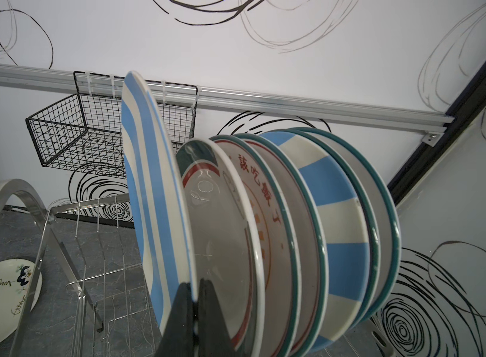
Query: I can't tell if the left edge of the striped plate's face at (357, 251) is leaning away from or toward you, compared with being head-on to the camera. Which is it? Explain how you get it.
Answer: Normal (right, down, forward): x=-0.71, y=-0.10, z=-0.70
Result: Away
